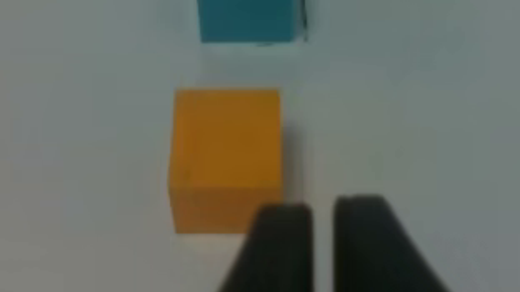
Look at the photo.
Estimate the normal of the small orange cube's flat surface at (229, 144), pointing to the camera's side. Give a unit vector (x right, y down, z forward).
x=-0.06, y=-0.46, z=-0.89

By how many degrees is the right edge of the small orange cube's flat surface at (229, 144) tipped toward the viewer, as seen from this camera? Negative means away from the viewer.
6

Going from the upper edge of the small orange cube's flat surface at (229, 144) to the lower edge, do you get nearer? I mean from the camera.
Yes

